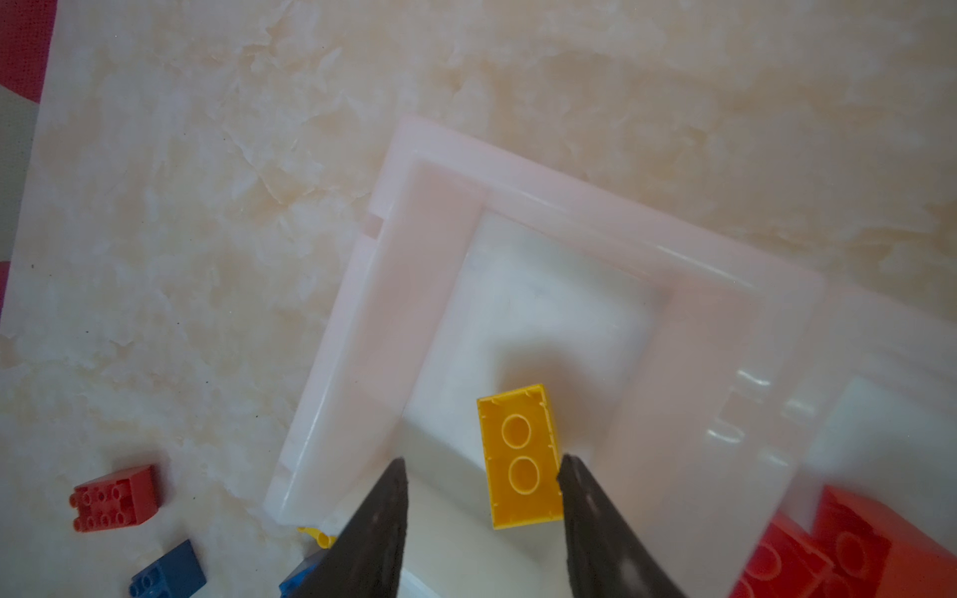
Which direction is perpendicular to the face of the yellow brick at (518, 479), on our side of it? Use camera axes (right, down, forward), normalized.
(-0.23, -0.36, -0.90)
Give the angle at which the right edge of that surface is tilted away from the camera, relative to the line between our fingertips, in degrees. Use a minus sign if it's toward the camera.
-13
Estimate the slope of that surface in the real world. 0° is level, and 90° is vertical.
24°.
